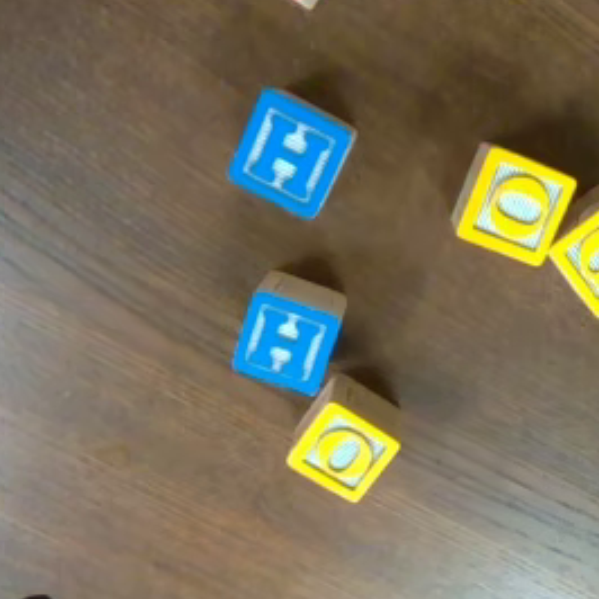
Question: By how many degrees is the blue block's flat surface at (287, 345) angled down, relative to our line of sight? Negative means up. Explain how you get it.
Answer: Normal (right, down, forward): x=-0.15, y=0.25, z=-0.96
Result: 18

